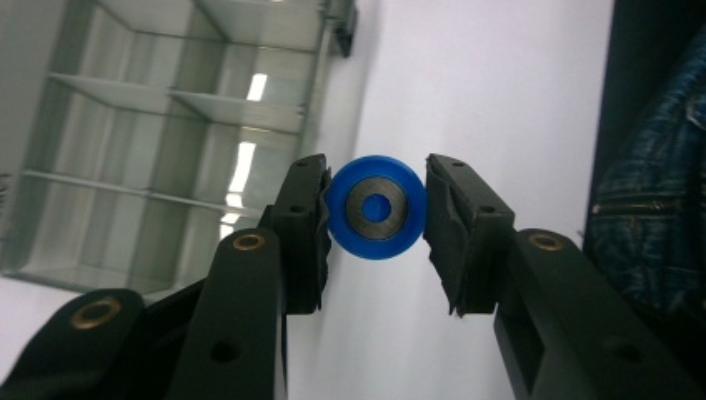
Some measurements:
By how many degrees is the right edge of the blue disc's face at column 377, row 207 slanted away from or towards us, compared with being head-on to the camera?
6 deg away from us
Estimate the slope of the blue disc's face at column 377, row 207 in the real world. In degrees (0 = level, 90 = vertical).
15 deg
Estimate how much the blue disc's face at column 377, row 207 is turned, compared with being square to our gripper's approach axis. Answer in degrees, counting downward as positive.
-10
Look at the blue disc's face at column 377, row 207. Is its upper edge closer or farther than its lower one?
closer
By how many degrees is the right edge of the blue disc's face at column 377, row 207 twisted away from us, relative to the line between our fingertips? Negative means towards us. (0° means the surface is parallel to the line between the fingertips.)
2
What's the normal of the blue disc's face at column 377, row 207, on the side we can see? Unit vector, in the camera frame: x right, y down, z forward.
[0.04, 0.13, -0.99]
